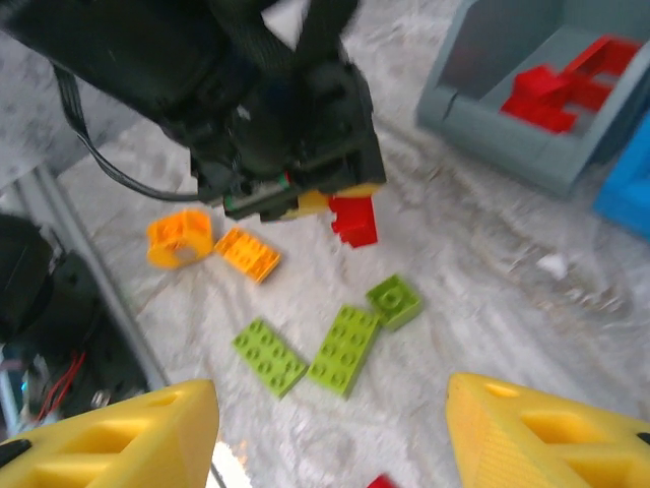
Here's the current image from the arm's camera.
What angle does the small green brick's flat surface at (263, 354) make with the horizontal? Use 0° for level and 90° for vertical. 2°.
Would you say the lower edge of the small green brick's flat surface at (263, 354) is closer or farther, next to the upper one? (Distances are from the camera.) Closer.
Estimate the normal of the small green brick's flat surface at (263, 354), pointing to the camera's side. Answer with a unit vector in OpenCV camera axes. [-0.20, -0.53, -0.82]
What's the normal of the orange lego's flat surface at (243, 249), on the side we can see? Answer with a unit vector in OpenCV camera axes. [-0.22, -0.46, -0.86]
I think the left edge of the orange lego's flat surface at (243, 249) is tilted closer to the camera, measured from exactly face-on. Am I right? No.
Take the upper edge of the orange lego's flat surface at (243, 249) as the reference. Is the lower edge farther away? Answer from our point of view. No.
